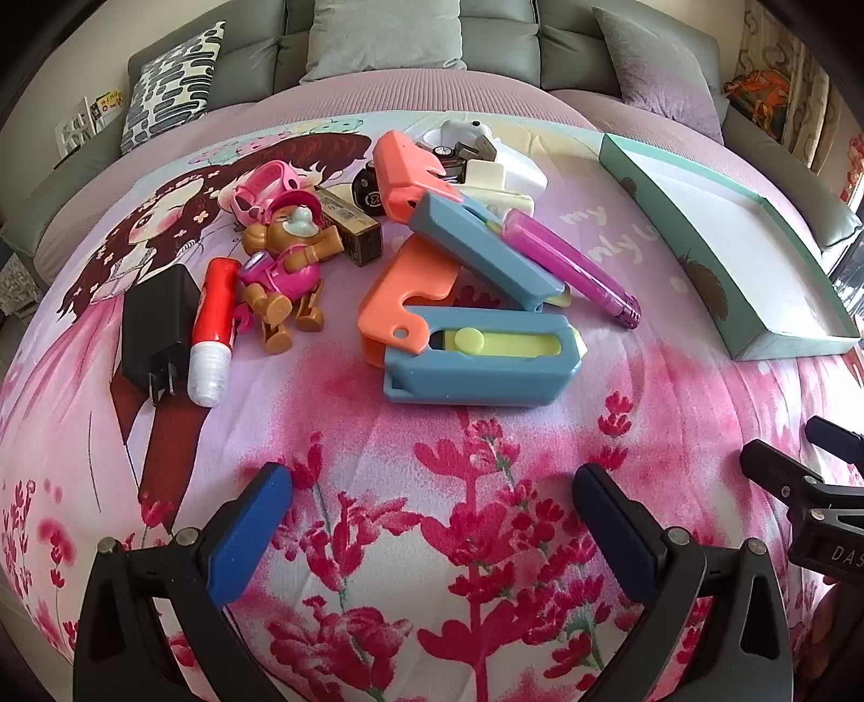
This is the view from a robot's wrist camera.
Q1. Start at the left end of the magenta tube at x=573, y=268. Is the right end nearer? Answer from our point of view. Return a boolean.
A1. False

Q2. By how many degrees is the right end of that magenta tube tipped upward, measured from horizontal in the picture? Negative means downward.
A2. -36

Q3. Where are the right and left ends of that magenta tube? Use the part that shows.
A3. x=640, y=322 and x=503, y=221

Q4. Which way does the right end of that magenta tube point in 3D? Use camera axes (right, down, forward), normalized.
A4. [0.88, 0.43, 0.19]

